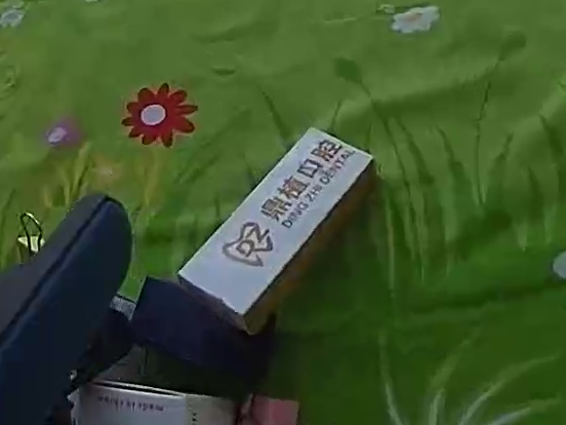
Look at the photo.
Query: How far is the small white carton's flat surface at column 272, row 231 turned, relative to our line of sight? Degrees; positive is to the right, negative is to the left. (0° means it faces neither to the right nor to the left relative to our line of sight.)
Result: -15
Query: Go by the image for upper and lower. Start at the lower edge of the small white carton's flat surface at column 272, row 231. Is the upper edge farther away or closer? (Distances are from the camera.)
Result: farther away
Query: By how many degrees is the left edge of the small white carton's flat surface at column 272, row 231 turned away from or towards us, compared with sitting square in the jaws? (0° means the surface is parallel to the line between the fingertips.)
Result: away from us by 5 deg
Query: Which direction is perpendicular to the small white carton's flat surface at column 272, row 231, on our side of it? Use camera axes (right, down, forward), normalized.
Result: [-0.20, -0.58, -0.79]
